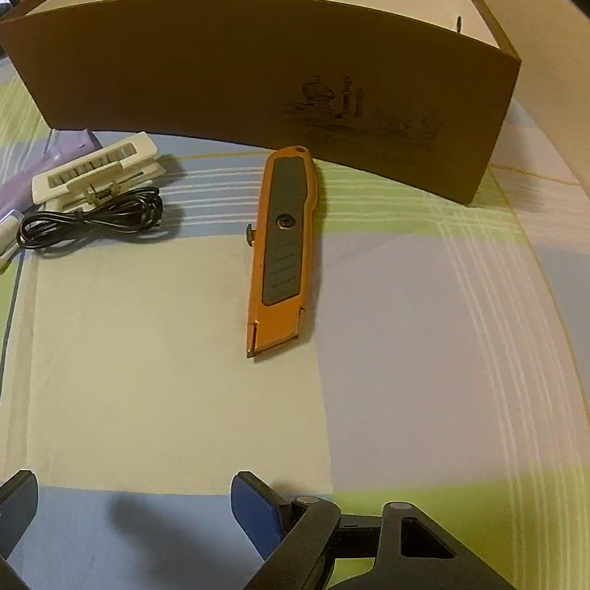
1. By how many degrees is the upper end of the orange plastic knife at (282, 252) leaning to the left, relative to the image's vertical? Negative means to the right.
-6
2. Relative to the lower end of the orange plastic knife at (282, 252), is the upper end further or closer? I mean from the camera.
further
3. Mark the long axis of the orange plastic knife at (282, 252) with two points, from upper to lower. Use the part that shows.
(291, 145) and (267, 360)
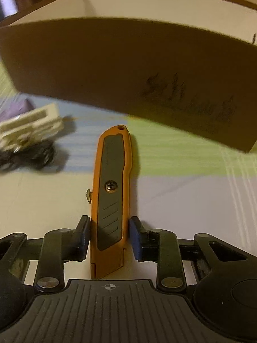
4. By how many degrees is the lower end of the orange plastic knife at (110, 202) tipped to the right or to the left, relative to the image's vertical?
4 degrees left
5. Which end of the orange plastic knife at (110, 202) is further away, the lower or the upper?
upper
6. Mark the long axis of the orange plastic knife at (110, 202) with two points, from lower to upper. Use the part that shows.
(104, 279) and (115, 124)
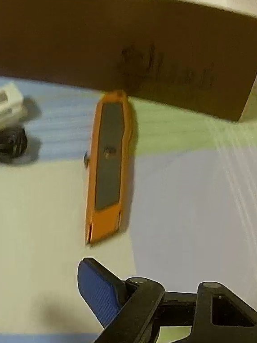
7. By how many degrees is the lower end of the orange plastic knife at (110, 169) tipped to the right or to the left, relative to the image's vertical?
4 degrees left
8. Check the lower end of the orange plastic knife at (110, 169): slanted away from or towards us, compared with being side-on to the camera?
towards
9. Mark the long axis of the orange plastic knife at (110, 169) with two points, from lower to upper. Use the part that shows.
(102, 246) and (114, 91)
